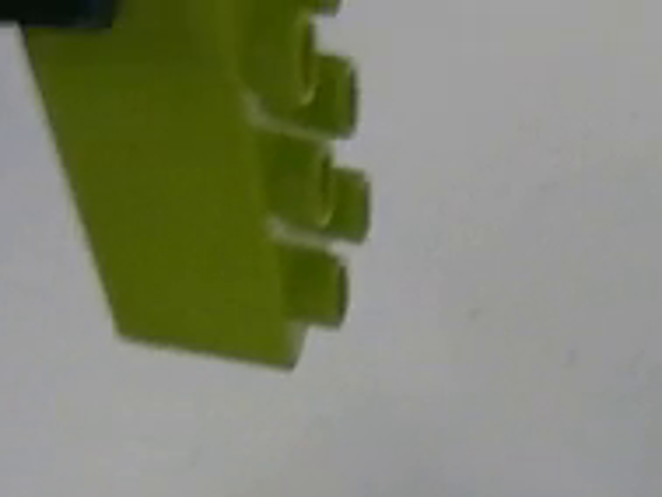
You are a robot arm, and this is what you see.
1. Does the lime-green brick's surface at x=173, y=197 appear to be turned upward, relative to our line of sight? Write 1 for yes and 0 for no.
0
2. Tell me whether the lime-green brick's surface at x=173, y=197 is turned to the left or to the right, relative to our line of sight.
To the left.
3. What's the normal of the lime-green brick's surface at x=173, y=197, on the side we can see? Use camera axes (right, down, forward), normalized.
(-0.31, 0.53, -0.79)
